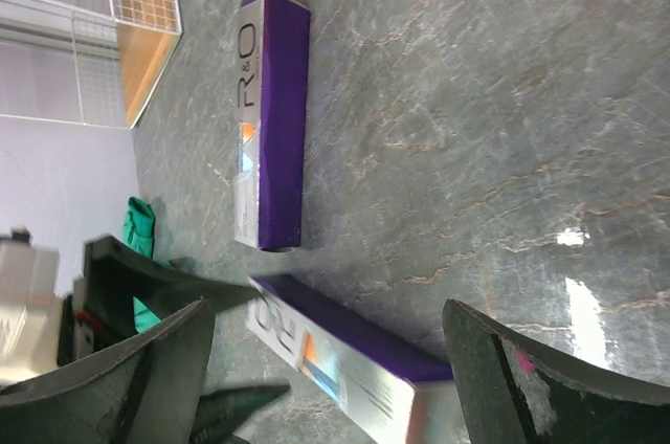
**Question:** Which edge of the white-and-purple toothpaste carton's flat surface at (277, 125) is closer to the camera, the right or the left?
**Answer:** left

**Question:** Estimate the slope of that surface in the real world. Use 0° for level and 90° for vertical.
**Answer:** 87 deg

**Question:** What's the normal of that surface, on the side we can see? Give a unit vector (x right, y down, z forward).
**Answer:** x=0.58, y=0.15, z=-0.80

